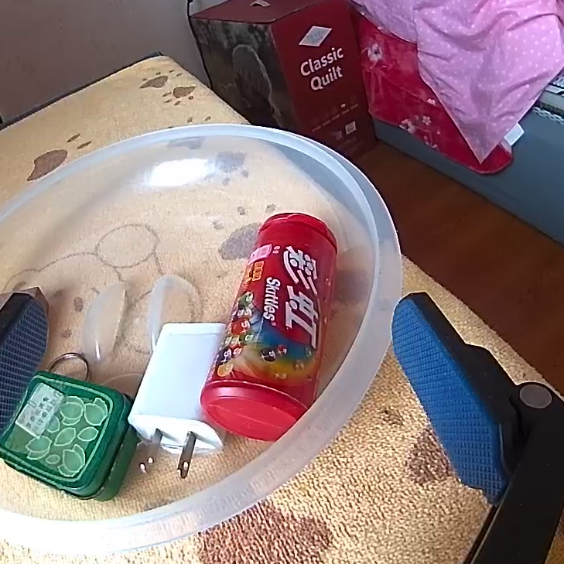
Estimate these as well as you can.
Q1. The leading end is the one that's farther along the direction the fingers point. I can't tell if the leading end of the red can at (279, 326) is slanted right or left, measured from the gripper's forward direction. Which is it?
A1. right

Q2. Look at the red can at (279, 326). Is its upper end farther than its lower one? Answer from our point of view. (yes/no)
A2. yes

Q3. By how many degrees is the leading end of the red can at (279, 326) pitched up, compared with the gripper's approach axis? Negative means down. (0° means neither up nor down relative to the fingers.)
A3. 19

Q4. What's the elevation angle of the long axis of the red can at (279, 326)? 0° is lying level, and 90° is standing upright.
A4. 3 deg

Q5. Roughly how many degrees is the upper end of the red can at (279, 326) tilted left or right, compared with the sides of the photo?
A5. right by 12 deg

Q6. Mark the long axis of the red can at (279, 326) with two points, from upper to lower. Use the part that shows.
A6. (302, 212) and (252, 439)

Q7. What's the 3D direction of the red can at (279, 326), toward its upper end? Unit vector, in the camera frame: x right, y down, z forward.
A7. [0.15, -0.72, 0.68]

